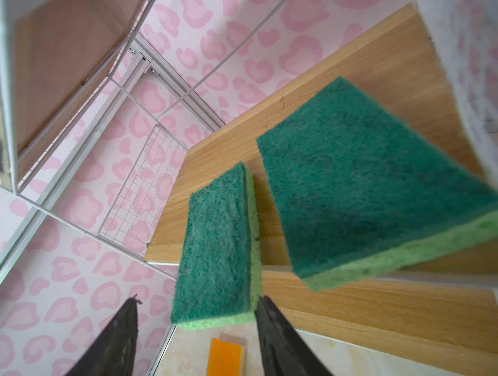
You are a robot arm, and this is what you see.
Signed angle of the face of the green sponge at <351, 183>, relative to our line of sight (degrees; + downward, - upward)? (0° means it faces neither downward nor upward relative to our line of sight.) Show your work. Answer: Normal (right, down, forward): [-0.60, -0.52, -0.61]
Result: -34
